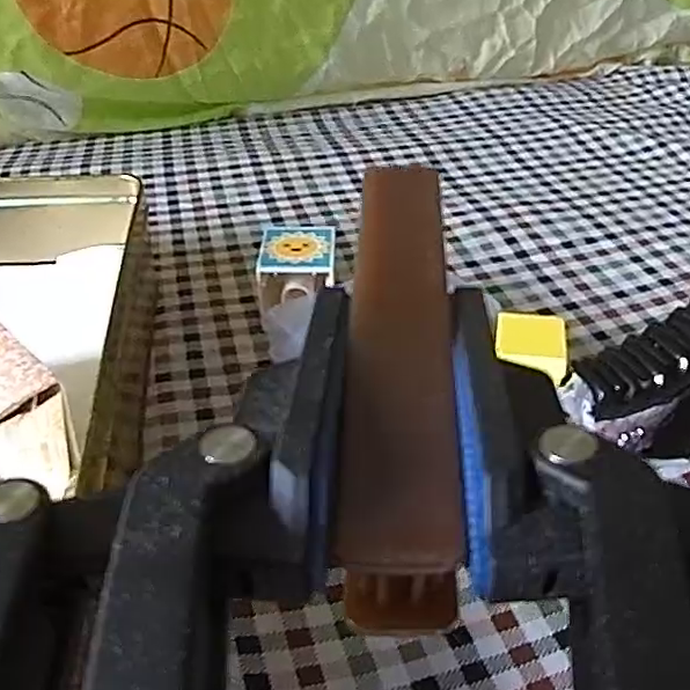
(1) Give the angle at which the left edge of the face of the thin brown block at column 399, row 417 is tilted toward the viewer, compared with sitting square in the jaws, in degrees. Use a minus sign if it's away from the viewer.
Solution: 0
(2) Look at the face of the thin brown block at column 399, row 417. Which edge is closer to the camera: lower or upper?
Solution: lower
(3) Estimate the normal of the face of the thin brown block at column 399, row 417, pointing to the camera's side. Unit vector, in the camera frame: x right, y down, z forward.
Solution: x=-0.03, y=-0.66, z=-0.75
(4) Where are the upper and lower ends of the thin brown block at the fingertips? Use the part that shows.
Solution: column 406, row 164 and column 396, row 586
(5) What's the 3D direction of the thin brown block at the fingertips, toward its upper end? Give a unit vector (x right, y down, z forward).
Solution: x=0.08, y=-0.73, z=0.67
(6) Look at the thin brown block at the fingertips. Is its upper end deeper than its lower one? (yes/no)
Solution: yes
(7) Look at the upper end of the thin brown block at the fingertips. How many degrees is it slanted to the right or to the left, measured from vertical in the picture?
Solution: 1 degree right
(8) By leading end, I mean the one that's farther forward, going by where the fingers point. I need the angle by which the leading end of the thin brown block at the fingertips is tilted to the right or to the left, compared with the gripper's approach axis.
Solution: 2 degrees right
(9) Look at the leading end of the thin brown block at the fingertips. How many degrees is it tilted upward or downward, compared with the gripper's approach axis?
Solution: 15 degrees up
